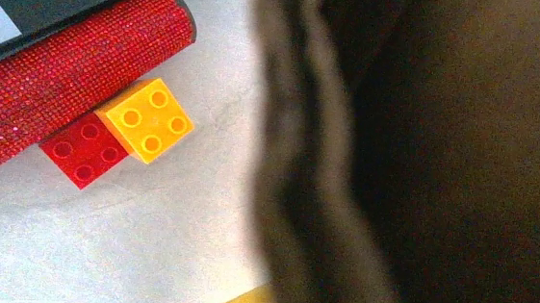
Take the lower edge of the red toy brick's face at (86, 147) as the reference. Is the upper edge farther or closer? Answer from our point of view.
Closer.
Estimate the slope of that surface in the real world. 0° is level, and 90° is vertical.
4°.
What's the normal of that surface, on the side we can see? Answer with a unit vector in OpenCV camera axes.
[0.47, 0.17, -0.87]
